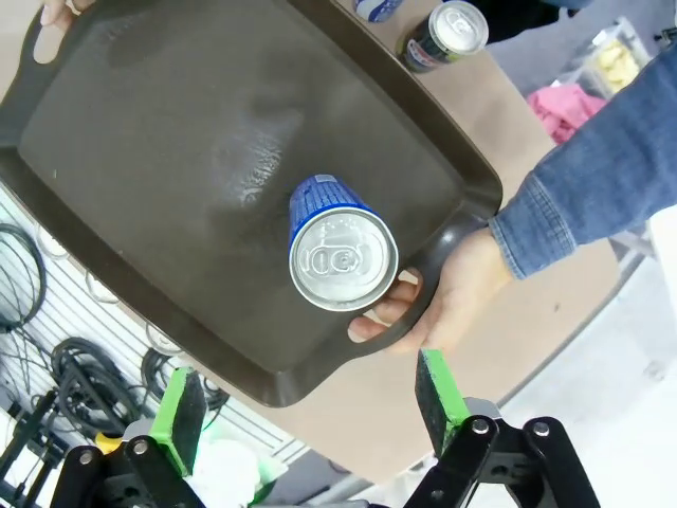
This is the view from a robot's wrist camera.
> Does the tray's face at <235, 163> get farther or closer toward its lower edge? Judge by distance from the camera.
Farther
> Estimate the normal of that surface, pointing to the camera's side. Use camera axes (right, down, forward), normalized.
(0.11, 0.37, -0.92)
